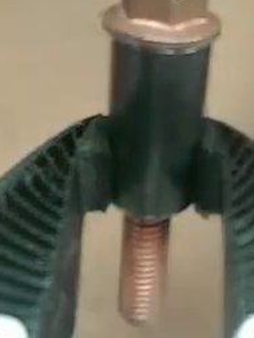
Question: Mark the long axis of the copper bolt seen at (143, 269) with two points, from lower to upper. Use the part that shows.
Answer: (139, 325) and (147, 216)

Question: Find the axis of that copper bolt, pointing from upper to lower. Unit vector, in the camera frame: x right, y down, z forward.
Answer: [-0.04, 0.84, 0.54]

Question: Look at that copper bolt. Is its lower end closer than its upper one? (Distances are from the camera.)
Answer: no

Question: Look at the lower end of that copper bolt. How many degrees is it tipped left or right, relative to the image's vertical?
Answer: left by 4 degrees

